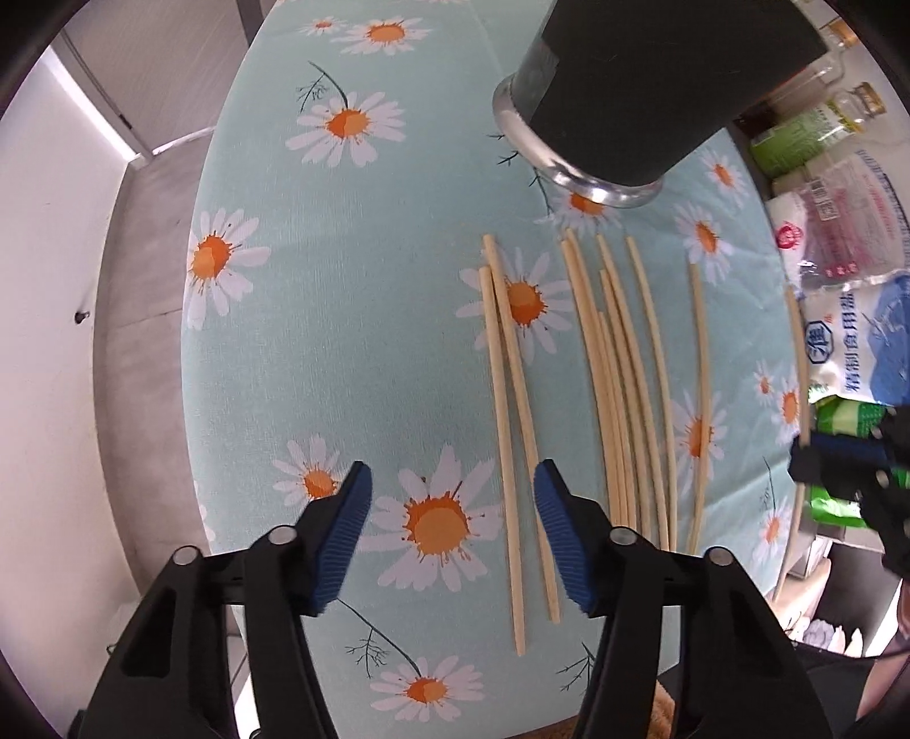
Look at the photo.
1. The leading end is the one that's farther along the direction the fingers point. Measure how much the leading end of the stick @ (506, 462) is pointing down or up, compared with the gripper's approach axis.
72 deg up
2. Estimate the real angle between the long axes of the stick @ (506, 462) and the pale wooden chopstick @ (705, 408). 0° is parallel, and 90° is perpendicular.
7 deg
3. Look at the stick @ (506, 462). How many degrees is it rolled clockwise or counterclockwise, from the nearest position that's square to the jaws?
7 deg counterclockwise
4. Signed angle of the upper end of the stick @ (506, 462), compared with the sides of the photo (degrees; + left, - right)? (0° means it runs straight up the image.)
5
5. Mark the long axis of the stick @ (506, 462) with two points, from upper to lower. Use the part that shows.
(484, 266) and (519, 655)
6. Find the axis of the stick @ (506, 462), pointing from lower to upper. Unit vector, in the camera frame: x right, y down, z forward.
[-0.11, -0.99, 0.07]
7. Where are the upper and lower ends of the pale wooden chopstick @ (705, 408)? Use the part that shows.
(691, 262) and (690, 554)
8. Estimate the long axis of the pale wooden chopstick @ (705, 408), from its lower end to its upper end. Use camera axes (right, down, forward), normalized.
[0.01, -1.00, 0.09]
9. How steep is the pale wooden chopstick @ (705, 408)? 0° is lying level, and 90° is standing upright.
1 deg
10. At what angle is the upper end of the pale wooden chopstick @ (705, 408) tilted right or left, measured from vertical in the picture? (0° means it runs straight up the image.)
0 deg
